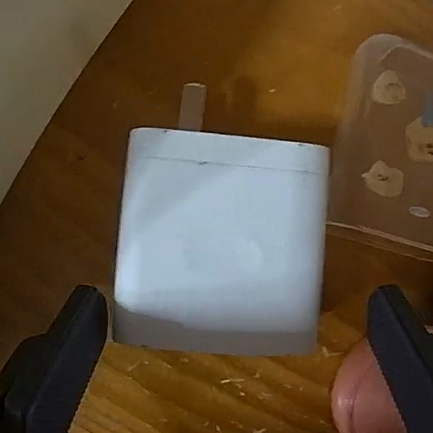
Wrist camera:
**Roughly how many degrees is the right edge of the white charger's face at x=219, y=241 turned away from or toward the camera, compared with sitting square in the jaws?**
4° away from the camera

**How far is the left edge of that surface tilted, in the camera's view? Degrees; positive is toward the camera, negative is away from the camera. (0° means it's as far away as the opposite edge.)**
3

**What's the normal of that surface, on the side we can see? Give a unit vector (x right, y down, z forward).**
x=0.04, y=-0.01, z=-1.00

